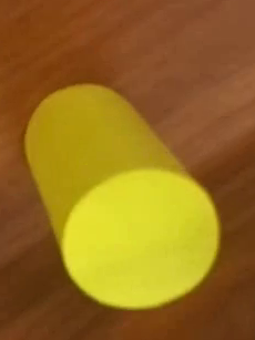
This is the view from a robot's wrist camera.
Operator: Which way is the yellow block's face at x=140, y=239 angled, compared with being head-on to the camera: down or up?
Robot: down
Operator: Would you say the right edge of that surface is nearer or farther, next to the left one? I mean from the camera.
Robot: farther
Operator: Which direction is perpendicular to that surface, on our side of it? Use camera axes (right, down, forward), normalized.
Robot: (0.20, 0.30, -0.93)
